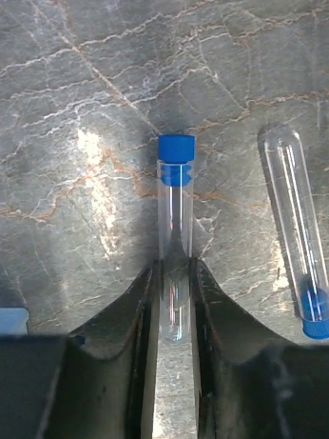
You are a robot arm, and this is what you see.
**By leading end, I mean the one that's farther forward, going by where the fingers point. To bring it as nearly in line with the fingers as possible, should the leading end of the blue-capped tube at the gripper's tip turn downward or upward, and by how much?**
turn it down by 62°

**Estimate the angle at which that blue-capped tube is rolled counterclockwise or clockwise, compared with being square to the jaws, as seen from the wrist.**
0°

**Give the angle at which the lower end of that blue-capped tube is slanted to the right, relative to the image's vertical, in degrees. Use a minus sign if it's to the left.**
1

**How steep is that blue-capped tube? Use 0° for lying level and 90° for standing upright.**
3°

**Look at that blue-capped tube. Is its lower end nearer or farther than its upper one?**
farther

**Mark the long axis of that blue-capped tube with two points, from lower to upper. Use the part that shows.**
177,341 and 175,134

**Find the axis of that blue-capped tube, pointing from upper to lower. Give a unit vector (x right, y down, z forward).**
[0.02, 0.93, 0.37]

